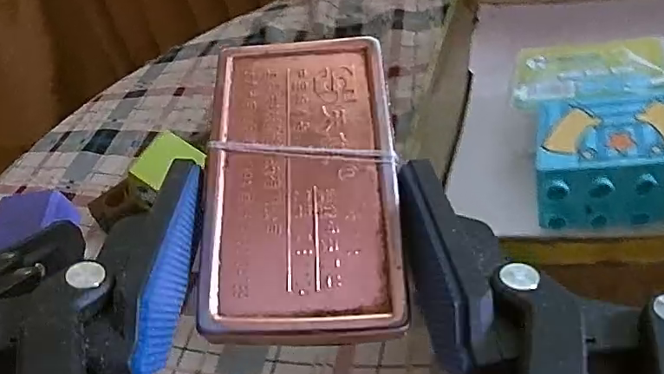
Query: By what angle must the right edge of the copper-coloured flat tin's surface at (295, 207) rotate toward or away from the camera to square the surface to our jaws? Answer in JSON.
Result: {"turn": "away", "degrees": 7}
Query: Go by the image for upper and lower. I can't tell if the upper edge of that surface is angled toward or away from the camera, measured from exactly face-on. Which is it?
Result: away
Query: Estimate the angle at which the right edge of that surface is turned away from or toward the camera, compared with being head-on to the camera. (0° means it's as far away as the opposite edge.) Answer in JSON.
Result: {"direction": "toward", "degrees": 8}
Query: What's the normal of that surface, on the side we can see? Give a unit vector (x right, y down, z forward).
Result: (-0.07, -0.42, -0.91)
